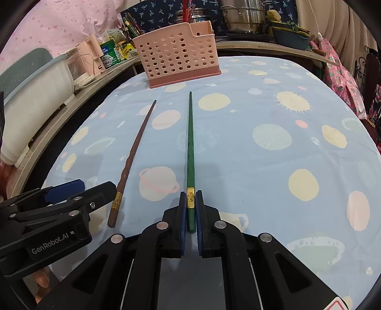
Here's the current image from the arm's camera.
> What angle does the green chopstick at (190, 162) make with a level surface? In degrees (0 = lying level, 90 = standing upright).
2°.
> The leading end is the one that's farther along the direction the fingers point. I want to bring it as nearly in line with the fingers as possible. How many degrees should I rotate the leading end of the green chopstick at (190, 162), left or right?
Turn it 1° right.
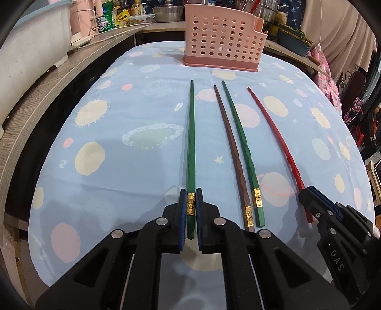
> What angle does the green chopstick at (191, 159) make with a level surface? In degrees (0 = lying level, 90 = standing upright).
2°.
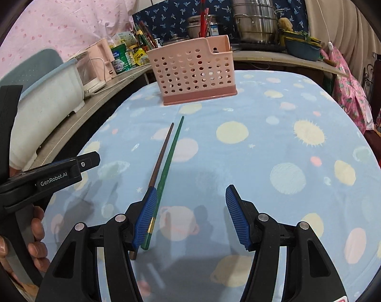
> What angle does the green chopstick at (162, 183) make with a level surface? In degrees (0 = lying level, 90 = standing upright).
0°.
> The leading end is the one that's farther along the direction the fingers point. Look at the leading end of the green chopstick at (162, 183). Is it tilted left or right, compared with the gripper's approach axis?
Right.
